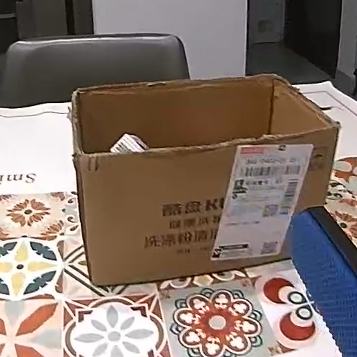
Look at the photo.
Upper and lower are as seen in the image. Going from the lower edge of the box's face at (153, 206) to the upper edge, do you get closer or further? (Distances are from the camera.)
closer

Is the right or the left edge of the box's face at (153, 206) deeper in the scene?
right

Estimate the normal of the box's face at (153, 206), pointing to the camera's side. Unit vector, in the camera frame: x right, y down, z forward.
(0.21, 0.55, -0.81)

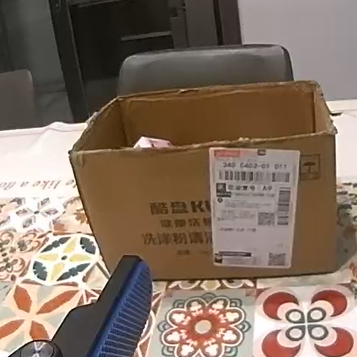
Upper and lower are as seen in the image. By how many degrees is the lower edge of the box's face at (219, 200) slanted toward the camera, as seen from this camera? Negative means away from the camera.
-34

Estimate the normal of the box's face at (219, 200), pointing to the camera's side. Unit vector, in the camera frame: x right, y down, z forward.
(-0.18, 0.51, -0.84)

